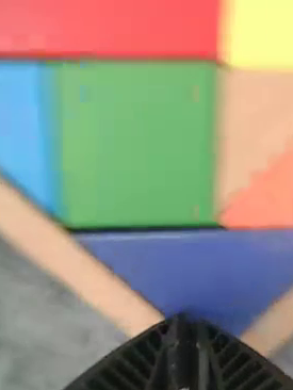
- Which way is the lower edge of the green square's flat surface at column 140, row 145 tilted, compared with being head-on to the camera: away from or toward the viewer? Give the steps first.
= Normal (right, down, forward): (-0.13, 0.24, -0.96)
Result: Away
